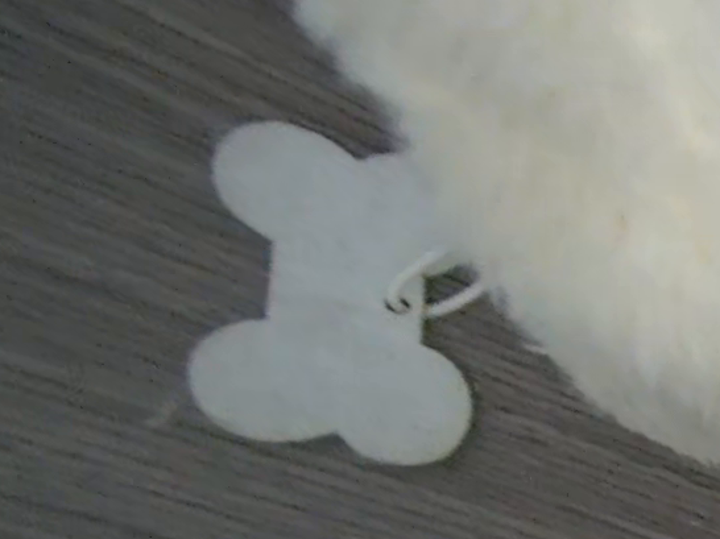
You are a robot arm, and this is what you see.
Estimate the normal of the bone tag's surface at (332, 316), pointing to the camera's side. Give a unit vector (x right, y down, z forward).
[-0.07, -0.51, -0.86]

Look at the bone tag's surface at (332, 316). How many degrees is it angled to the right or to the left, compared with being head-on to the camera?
6° left

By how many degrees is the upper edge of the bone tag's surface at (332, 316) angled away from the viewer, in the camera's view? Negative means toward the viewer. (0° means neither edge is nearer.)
29

